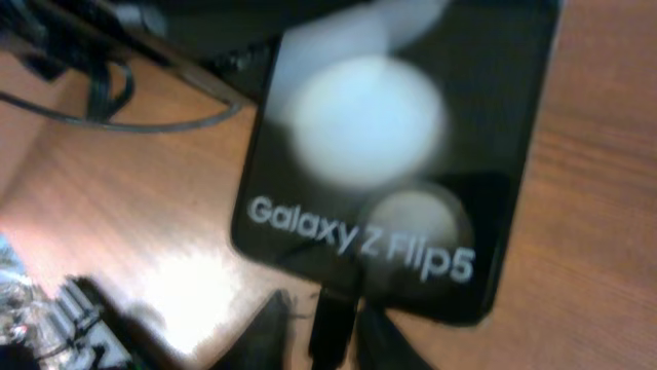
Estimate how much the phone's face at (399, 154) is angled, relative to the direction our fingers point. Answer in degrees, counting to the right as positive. -21
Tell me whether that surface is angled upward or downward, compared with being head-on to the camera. upward
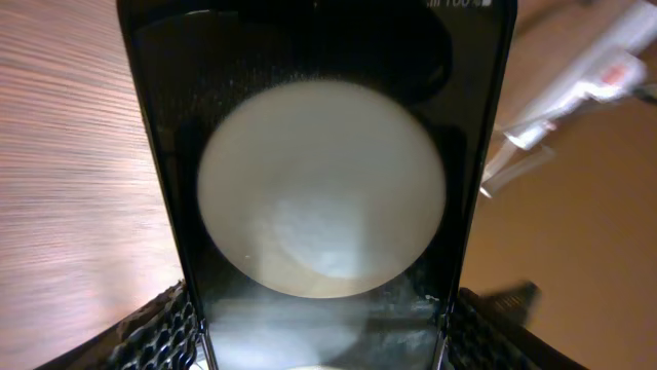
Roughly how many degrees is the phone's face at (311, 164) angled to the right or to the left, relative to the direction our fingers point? to the right by 1 degree
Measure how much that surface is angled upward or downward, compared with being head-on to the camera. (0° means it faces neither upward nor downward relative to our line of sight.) downward by 18 degrees
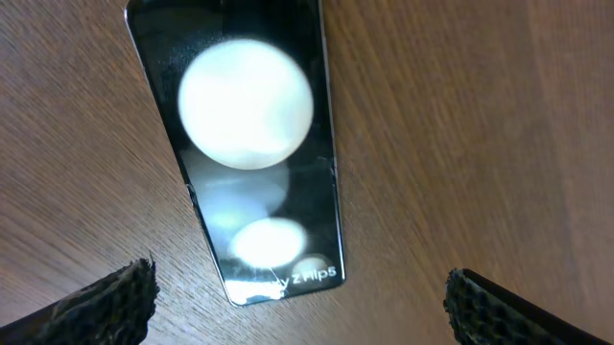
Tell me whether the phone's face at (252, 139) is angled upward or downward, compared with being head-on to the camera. downward
